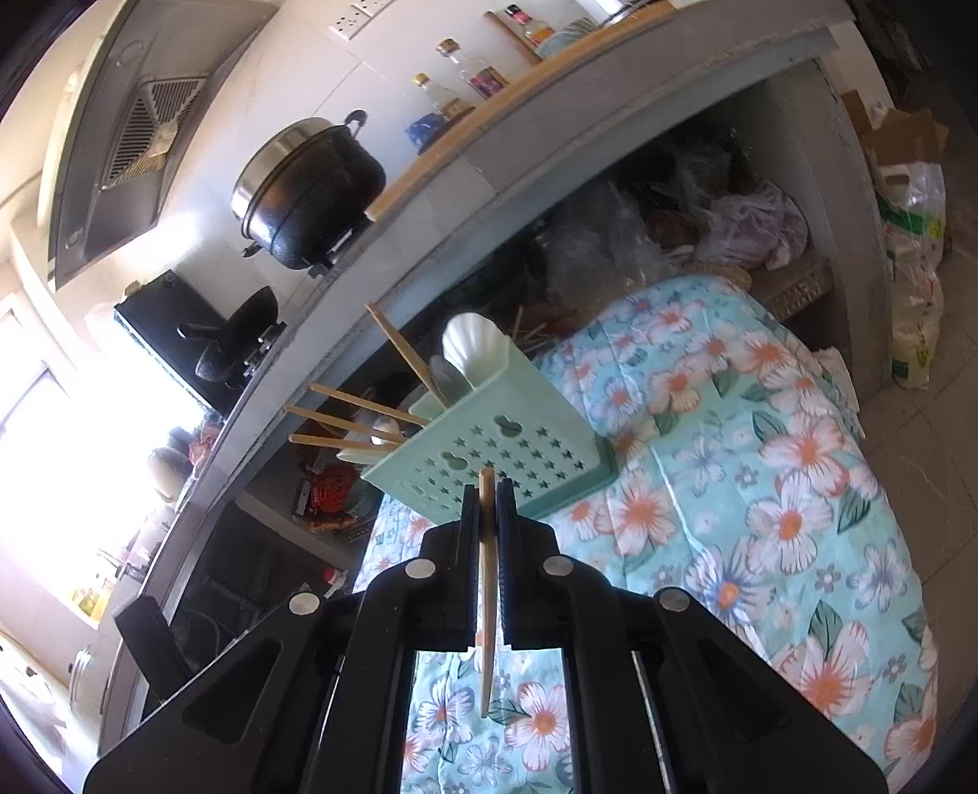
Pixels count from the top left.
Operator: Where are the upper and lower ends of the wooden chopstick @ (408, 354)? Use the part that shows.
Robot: (368, 301) and (449, 407)
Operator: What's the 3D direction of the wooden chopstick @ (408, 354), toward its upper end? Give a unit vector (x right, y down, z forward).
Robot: [-0.43, -0.65, -0.62]
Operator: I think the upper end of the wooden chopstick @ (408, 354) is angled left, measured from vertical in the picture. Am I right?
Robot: yes
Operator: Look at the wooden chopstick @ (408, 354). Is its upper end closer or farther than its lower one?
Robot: closer
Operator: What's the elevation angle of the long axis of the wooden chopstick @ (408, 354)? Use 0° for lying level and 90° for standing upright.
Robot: 77 deg
